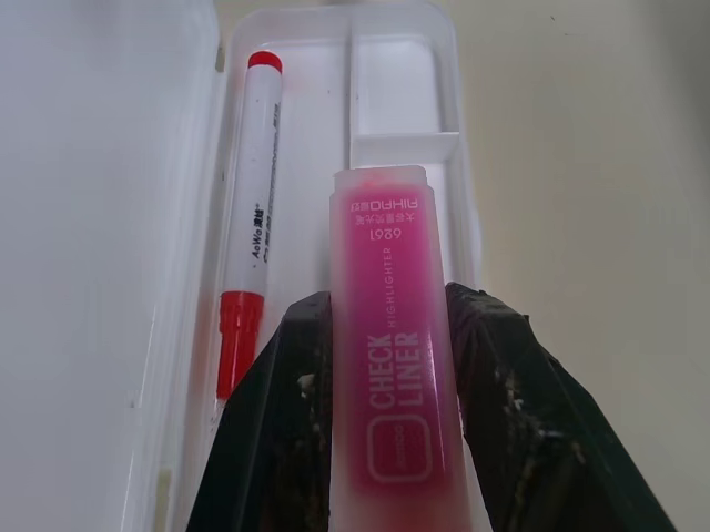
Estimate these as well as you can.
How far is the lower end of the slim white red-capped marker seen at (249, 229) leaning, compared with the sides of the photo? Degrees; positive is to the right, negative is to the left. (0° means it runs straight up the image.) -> -5
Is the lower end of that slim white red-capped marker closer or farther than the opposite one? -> closer
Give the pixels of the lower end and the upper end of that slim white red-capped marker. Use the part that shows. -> (234, 400) and (267, 51)
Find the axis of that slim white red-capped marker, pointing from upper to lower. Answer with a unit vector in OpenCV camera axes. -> [-0.01, 0.95, -0.31]
